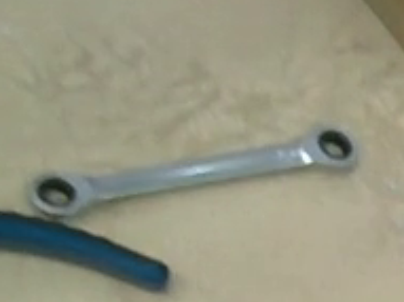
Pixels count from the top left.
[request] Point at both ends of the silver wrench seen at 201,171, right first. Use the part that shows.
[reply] 355,144 and 30,201
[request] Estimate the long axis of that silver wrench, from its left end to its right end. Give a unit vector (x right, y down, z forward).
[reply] x=0.92, y=-0.22, z=0.31
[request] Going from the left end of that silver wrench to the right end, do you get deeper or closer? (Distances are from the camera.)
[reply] Deeper
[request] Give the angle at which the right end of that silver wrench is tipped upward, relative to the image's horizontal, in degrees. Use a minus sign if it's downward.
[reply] 10
